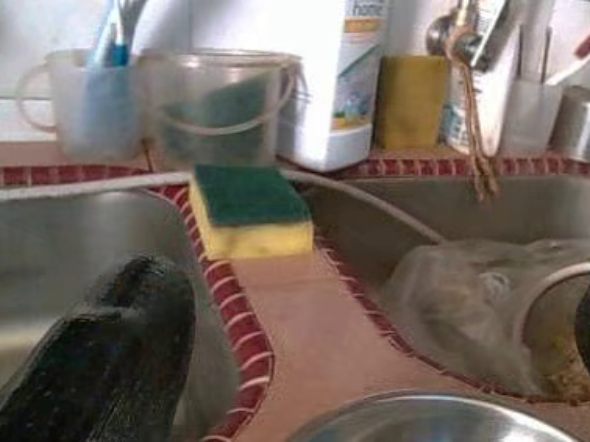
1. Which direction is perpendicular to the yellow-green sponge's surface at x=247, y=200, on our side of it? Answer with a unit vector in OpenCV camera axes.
x=0.10, y=-0.87, z=-0.48
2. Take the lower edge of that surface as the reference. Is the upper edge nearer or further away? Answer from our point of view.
further away
